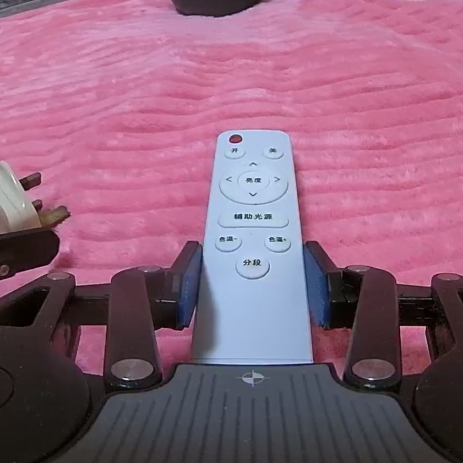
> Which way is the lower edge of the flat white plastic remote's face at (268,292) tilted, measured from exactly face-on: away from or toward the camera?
Toward the camera.
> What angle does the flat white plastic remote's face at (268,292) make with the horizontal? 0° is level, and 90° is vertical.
3°.
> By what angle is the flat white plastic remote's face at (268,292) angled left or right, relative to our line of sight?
3° left.
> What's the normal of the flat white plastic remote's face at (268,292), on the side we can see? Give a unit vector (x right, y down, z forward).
(-0.10, -0.68, -0.73)
